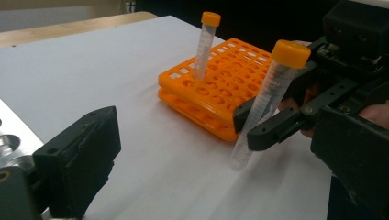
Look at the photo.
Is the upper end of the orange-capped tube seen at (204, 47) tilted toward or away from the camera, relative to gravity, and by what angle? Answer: 5 degrees away.
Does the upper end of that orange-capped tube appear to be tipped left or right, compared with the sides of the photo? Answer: Right.
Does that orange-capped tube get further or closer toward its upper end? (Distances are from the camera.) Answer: Closer.
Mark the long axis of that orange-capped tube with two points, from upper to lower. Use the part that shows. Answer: (212, 12) and (196, 79)
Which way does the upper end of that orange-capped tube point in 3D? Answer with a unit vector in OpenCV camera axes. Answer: x=0.21, y=-0.78, z=-0.59
